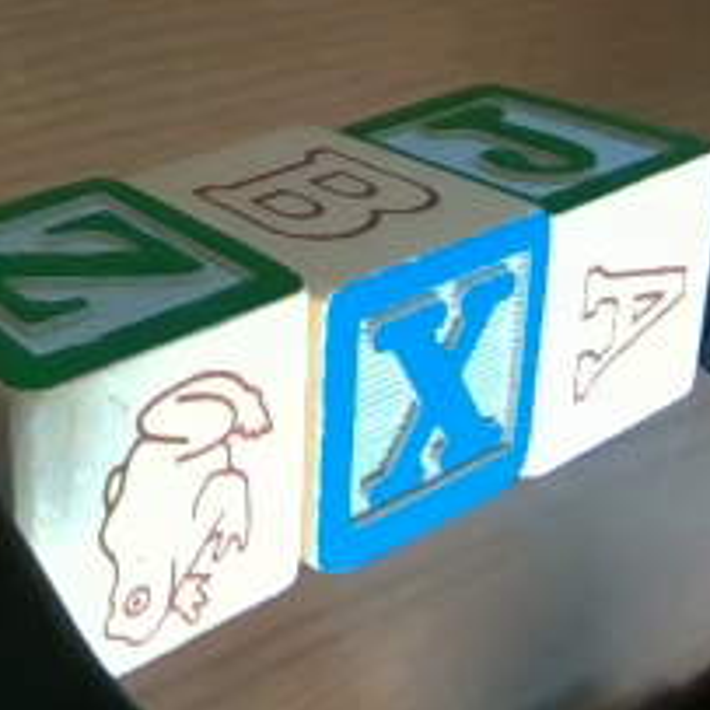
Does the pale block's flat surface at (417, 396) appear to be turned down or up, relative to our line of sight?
down
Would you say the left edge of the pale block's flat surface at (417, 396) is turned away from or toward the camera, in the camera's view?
toward
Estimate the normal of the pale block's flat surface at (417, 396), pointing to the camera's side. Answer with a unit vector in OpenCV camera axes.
[0.73, 0.35, -0.58]
